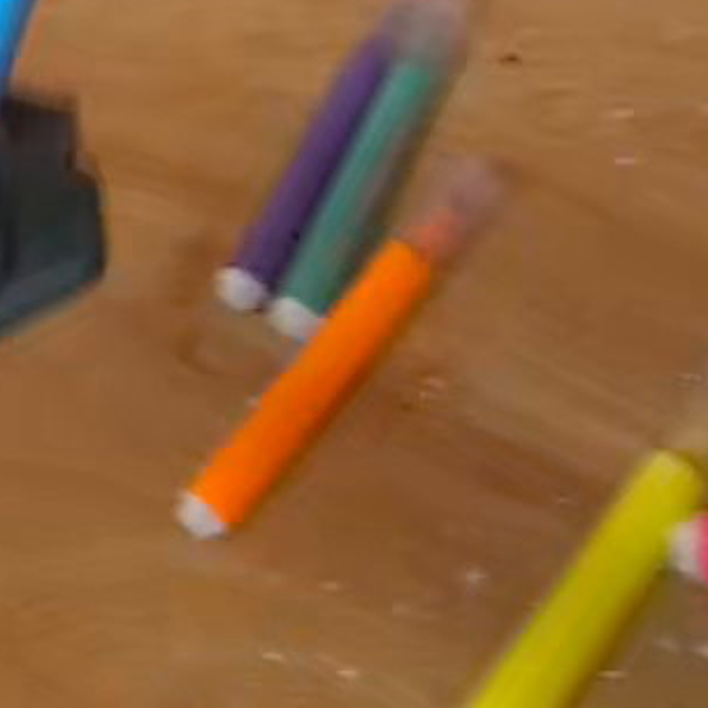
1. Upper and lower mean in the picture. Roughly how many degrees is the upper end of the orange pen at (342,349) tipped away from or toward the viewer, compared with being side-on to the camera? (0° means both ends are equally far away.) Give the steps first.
Ends: upper (493,165); lower (192,533)
Axis, lower to upper (right, down, forward): (0.63, -0.72, 0.30)
Result: 17 degrees away from the viewer.
